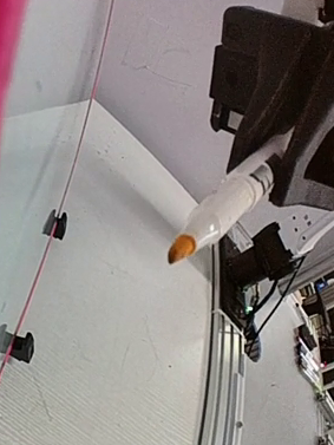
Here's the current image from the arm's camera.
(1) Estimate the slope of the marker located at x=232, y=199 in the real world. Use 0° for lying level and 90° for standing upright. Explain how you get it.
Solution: Ends: lower x=172, y=265; upper x=289, y=128
Axis, upper to lower (right, down, forward): [-0.52, 0.45, -0.73]
Up: [0.76, -0.51, -0.41]
Result: 19 degrees.
